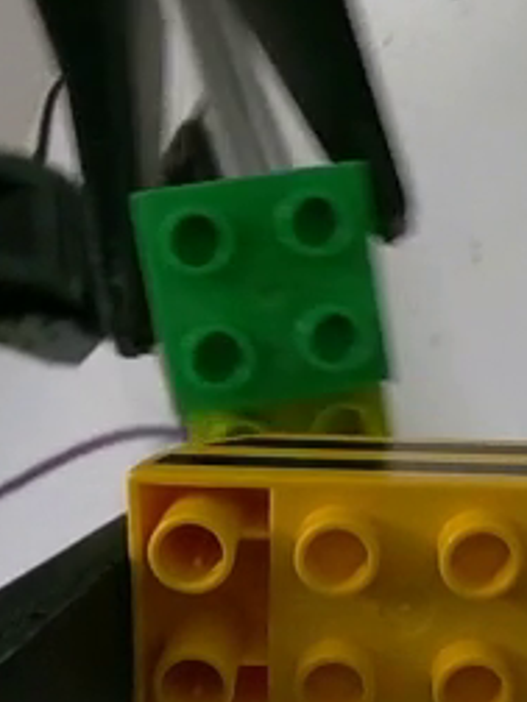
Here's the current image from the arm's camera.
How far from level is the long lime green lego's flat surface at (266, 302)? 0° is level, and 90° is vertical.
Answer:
60°
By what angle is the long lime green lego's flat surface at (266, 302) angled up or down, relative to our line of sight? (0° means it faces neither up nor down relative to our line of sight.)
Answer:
2° down
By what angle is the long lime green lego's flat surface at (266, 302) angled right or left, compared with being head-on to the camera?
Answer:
1° left
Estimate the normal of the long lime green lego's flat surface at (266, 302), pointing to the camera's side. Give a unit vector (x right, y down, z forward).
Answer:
x=-0.03, y=0.08, z=-1.00
